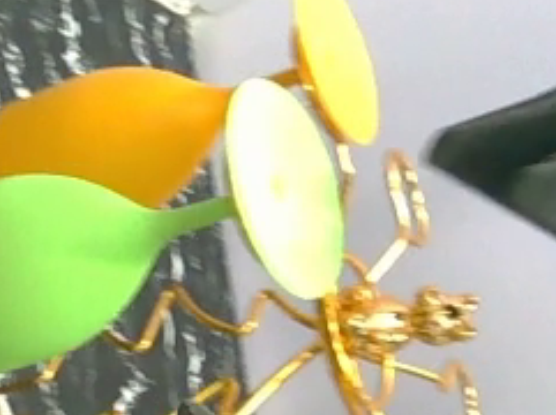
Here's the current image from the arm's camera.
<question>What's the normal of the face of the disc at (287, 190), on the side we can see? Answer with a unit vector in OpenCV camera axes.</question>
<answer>(0.88, -0.24, -0.41)</answer>
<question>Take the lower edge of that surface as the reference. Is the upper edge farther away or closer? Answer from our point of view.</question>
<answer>farther away</answer>
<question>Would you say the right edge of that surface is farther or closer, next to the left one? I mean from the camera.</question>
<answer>farther</answer>
